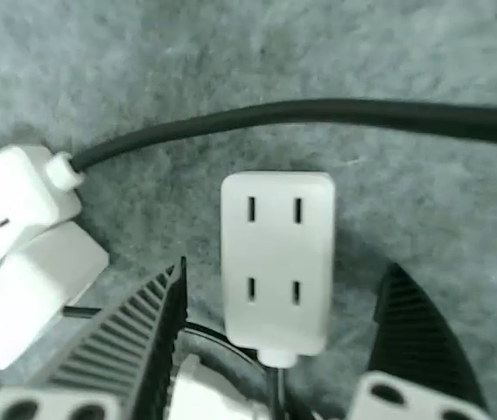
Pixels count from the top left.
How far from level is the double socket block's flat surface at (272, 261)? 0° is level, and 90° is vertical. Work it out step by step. Normal (right, down, forward): [-0.26, 0.18, -0.95]
Up: [-0.22, 0.18, -0.96]
Result: 2 degrees
